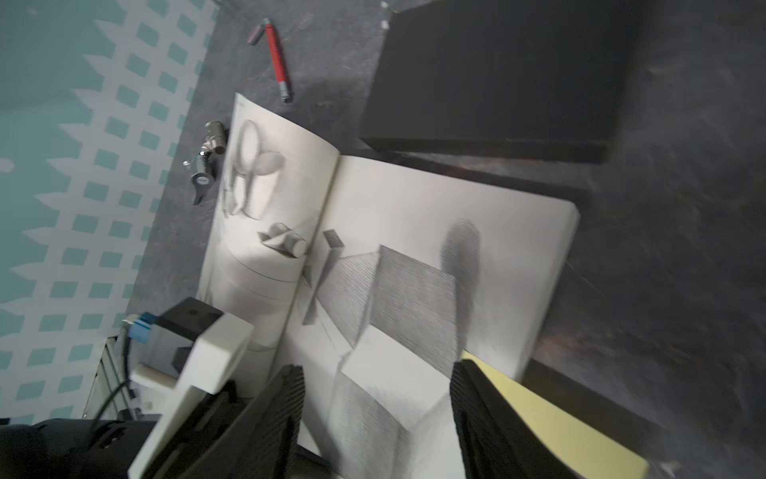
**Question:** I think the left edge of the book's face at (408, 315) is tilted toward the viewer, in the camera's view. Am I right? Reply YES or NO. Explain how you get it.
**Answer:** Normal (right, down, forward): (-0.52, -0.16, -0.84)
Result: NO

